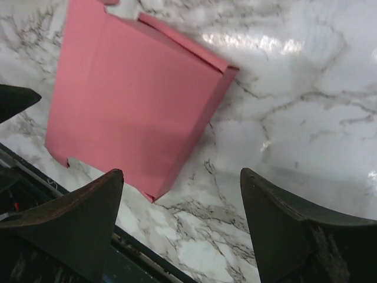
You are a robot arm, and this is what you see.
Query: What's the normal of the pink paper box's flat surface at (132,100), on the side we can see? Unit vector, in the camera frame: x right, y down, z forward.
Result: x=-0.16, y=0.43, z=-0.89
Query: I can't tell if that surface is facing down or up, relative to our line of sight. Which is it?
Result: Down
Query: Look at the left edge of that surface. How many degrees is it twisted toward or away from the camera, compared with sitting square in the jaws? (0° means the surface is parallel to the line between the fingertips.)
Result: Away by 9°
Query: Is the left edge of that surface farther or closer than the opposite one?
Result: Farther
